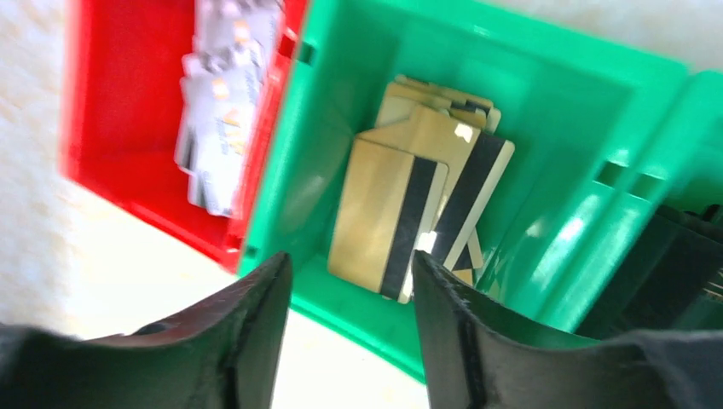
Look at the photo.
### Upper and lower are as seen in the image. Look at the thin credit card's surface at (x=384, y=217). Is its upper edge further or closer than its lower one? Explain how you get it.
Normal (right, down, forward): x=-0.36, y=0.23, z=-0.90
Result: closer

